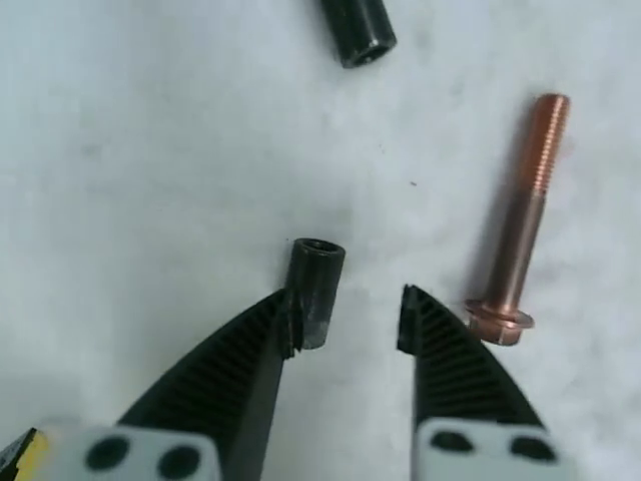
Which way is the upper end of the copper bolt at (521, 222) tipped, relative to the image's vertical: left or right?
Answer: right
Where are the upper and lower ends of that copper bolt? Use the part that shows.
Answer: (553, 93) and (491, 343)
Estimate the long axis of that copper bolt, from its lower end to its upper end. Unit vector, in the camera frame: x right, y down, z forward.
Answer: (0.18, -0.97, -0.14)
